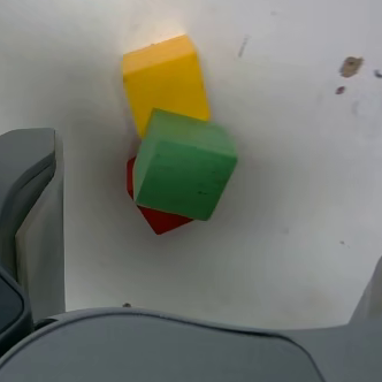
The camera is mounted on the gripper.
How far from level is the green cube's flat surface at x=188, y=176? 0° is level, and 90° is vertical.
3 deg
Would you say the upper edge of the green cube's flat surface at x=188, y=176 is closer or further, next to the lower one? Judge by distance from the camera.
Closer
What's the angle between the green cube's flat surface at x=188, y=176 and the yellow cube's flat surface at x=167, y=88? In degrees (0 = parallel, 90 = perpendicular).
2 deg
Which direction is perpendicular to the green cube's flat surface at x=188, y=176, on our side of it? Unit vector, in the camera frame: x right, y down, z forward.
x=0.08, y=0.53, z=-0.84
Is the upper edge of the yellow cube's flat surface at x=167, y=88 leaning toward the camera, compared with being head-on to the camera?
Yes
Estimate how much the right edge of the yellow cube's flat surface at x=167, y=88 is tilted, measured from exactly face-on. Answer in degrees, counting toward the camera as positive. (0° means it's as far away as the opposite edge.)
-5
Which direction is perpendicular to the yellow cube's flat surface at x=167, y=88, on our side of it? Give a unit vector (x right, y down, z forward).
x=0.11, y=0.53, z=-0.84
